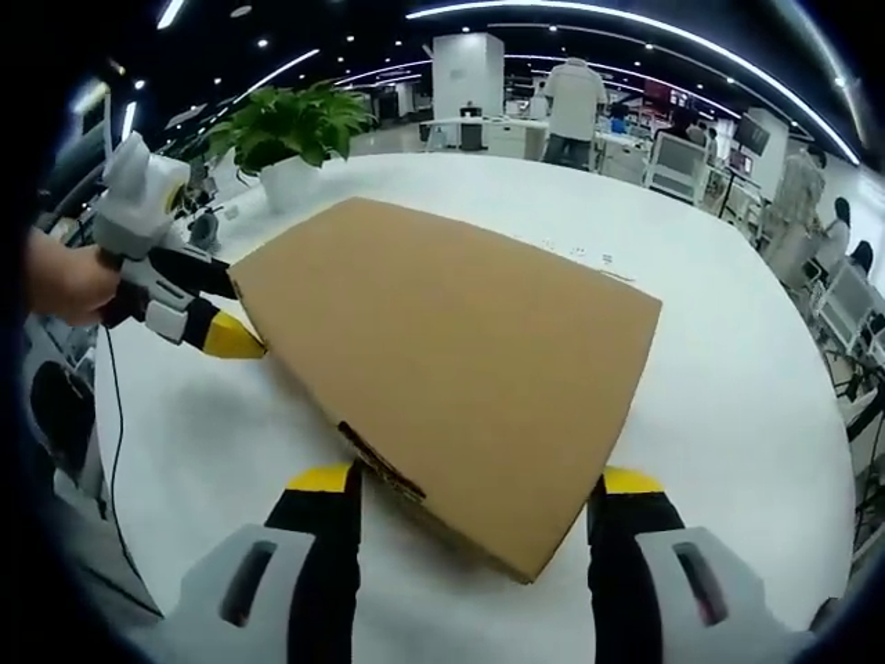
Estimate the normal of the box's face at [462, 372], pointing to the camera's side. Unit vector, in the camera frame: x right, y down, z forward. [-0.11, -0.67, -0.73]
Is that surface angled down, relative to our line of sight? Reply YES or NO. NO
